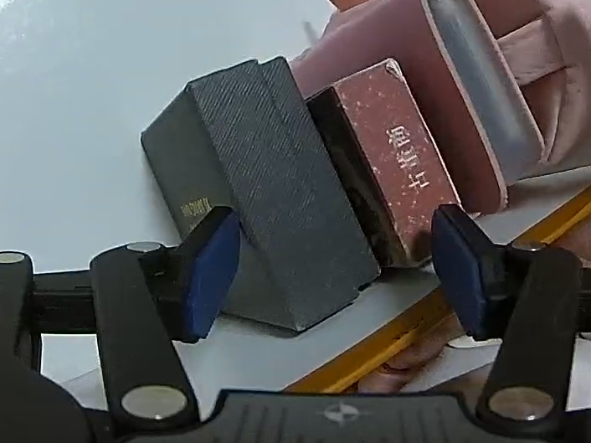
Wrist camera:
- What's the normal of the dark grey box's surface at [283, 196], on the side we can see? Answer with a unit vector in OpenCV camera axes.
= (0.37, -0.09, -0.93)
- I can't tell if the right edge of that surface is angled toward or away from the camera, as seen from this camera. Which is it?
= away from the camera
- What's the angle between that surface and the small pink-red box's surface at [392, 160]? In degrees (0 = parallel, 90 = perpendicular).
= 3°
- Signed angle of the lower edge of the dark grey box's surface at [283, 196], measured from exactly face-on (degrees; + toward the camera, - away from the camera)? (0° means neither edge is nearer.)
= 8
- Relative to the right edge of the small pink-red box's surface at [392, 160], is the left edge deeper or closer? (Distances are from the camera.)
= closer
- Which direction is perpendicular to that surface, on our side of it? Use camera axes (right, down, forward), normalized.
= (0.32, -0.08, -0.94)
